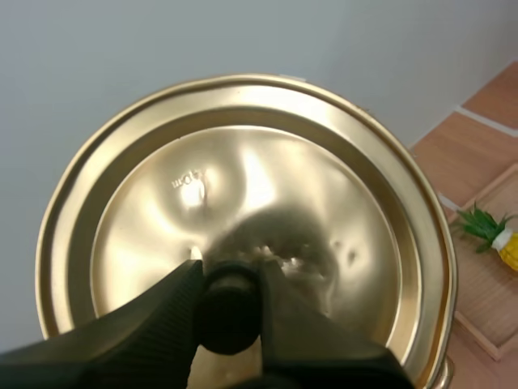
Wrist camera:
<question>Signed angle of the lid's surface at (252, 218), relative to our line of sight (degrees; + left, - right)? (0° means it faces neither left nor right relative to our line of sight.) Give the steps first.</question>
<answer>Normal (right, down, forward): [-0.08, 0.04, -1.00]
Result: 6</answer>
